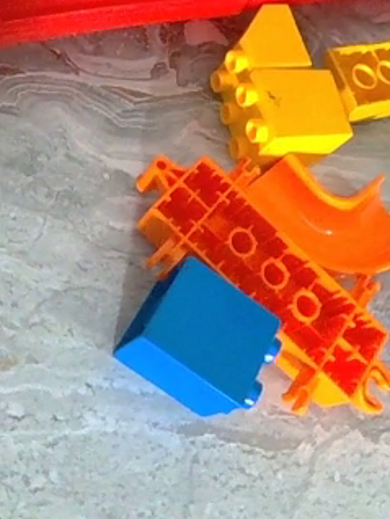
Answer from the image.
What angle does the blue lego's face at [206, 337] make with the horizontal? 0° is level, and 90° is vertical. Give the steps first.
Normal (right, down, forward): x=0.37, y=-0.31, z=-0.87
Up: x=0.37, y=-0.28, z=-0.89
Result: 2 degrees
